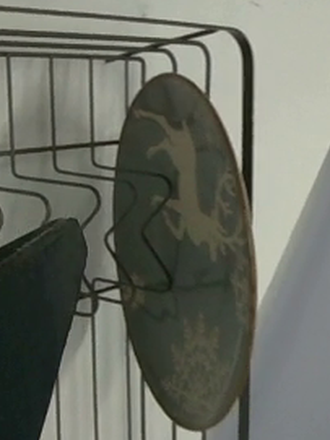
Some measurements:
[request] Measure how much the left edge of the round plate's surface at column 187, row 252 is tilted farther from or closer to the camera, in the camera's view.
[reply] Farther by 62°.
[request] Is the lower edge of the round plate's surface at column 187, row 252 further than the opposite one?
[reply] Yes.
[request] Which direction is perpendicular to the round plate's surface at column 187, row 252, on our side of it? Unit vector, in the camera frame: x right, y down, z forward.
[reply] [-0.89, 0.08, -0.45]
